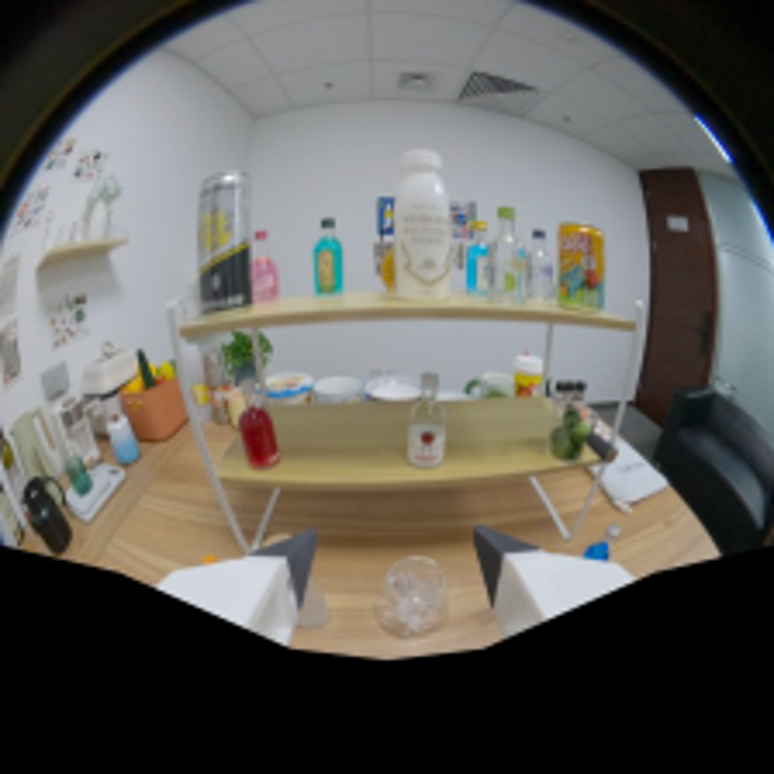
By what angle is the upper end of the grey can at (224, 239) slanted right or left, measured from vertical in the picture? 0°.
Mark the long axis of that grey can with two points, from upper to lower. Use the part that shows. (227, 172) and (228, 308)
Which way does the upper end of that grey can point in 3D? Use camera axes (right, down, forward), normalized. (-0.02, -0.93, -0.37)
